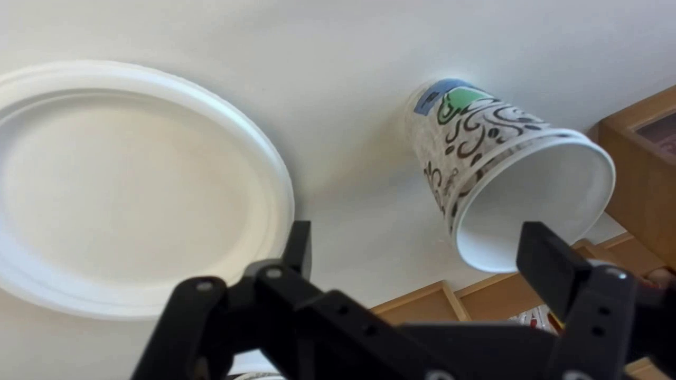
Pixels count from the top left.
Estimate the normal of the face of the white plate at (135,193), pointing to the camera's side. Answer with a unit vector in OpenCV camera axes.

[0.20, 0.58, -0.79]

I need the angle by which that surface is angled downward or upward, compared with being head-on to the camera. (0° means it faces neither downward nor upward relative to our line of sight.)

Down by 36 degrees

